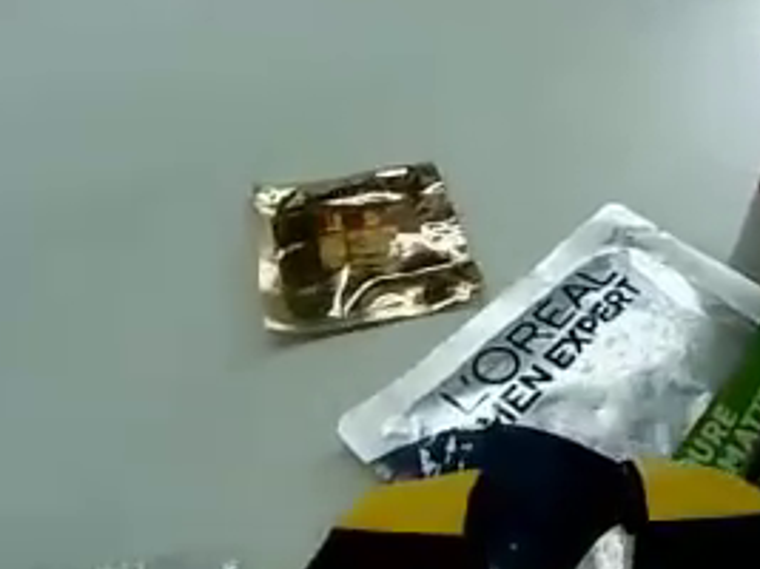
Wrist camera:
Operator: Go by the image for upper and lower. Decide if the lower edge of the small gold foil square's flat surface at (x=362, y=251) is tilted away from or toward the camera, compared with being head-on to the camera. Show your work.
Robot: Normal (right, down, forward): (-0.05, -0.65, -0.76)
Result: toward the camera
